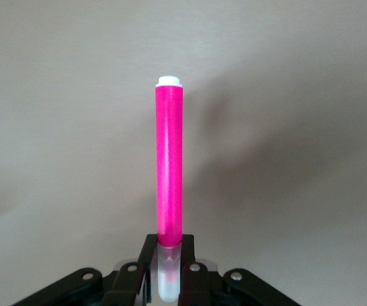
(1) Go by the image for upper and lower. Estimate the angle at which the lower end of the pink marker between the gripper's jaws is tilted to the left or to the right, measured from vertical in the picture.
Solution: 0 degrees.
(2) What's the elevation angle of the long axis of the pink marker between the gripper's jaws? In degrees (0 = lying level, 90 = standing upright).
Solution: 9 degrees.
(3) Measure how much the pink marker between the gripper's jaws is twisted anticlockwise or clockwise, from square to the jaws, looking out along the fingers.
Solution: Clockwise by 1 degree.
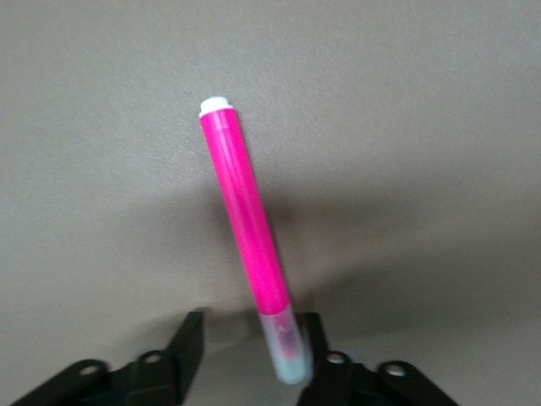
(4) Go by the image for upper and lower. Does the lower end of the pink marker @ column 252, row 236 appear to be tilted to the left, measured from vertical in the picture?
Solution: No.
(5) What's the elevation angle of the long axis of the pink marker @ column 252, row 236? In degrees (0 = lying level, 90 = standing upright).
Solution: 0 degrees.
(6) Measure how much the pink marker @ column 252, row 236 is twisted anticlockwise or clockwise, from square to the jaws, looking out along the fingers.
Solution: Anticlockwise by 15 degrees.
